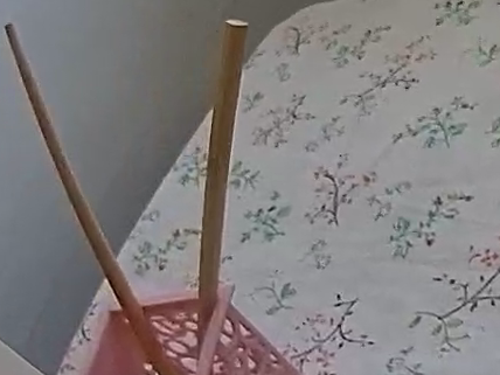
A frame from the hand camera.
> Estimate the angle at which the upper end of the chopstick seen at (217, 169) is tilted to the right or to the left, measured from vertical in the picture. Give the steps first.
Ends: upper (237, 20); lower (206, 319)
Result: to the right by 6 degrees
